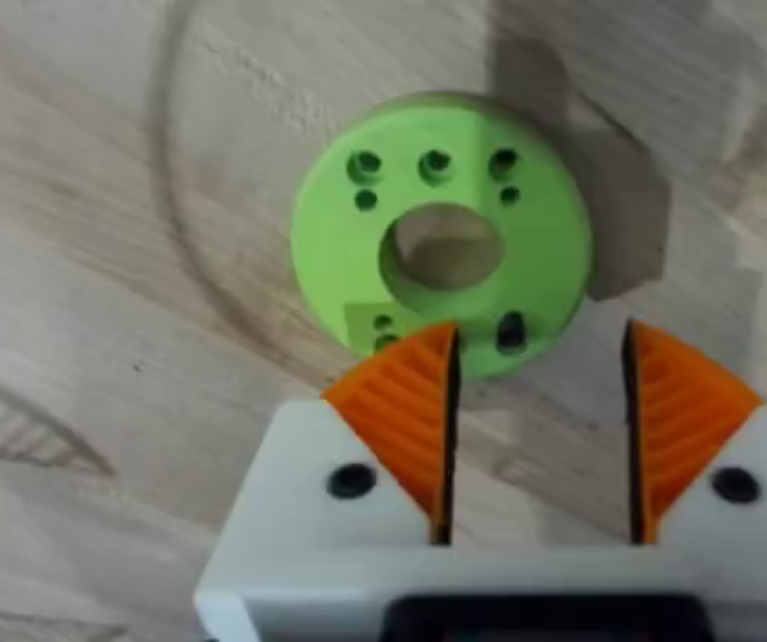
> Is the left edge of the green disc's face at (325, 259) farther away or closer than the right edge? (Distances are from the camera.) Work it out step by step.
Normal (right, down, forward): (-0.14, 0.51, -0.85)
Result: farther away
